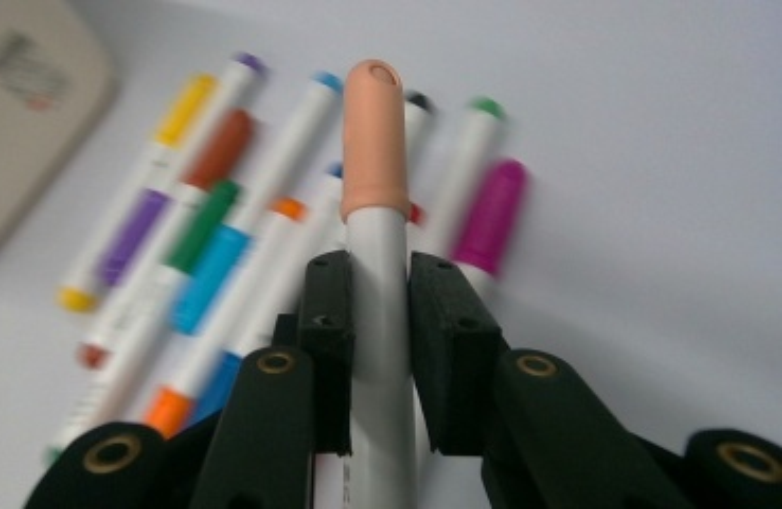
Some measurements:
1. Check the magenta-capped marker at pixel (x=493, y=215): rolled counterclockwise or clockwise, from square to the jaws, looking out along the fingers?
Clockwise
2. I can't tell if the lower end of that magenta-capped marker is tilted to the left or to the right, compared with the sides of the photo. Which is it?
To the left
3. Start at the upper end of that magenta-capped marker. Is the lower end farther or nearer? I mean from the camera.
Nearer
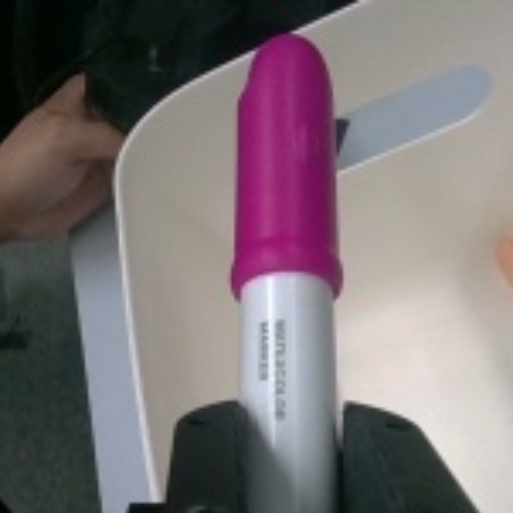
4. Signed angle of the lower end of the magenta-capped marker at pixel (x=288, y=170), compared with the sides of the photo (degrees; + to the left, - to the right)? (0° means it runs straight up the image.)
0
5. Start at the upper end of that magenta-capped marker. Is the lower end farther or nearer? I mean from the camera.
Nearer
